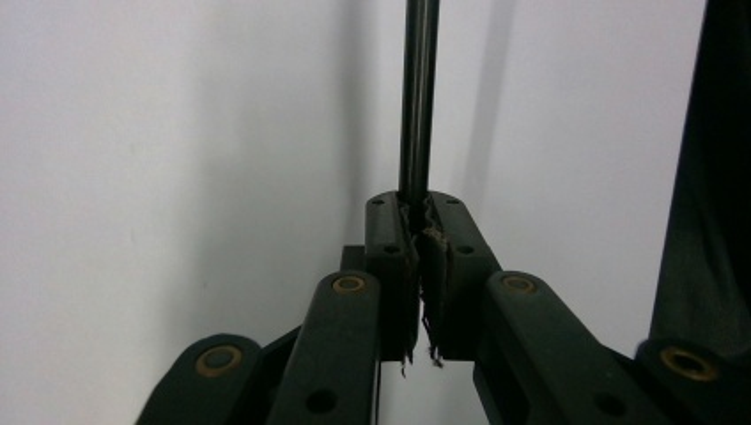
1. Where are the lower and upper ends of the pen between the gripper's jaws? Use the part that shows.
412,204 and 423,0
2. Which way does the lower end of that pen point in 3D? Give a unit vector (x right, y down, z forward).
[-0.02, 0.94, 0.33]
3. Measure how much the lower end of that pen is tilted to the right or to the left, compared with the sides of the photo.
3° left.
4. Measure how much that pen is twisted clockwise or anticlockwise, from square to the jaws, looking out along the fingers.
1° clockwise.
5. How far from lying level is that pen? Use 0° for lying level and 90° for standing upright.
16°.
